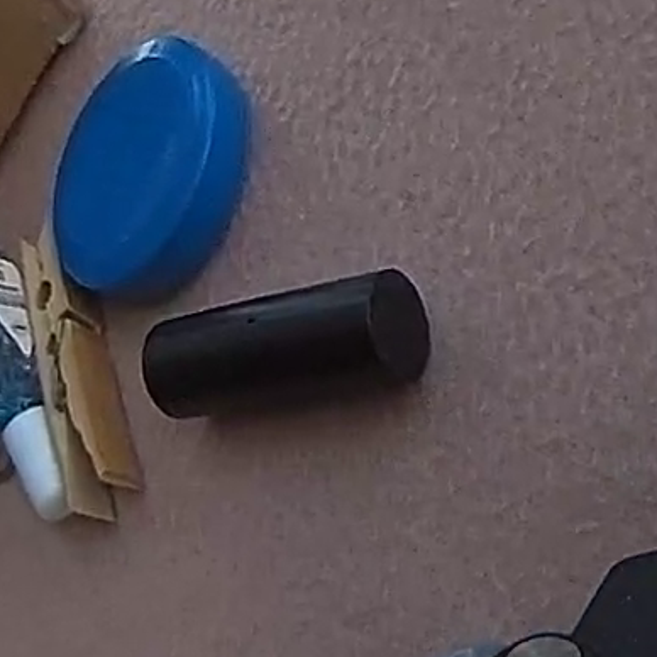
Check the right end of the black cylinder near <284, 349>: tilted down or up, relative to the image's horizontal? up
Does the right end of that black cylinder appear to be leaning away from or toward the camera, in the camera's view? toward
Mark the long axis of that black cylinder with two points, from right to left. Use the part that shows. <427, 319> and <143, 378>
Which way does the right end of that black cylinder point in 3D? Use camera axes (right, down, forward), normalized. [0.78, -0.17, -0.60]
